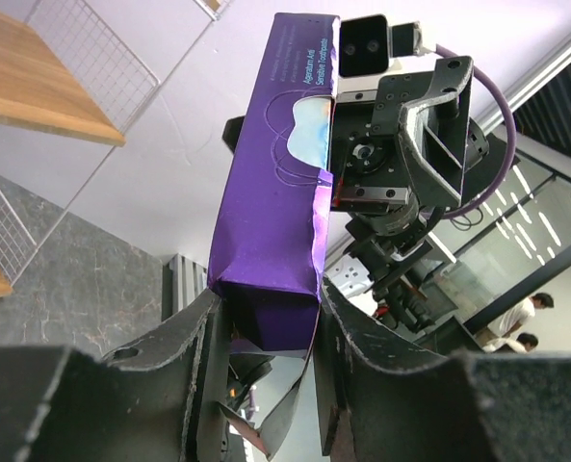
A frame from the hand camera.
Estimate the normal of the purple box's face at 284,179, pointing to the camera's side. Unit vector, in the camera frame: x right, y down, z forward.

x=0.02, y=-0.57, z=-0.82

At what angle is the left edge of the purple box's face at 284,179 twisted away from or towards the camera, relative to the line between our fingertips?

0 deg

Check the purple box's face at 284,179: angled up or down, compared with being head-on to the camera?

up

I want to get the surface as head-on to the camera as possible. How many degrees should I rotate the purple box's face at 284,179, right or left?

turn it 1 deg left

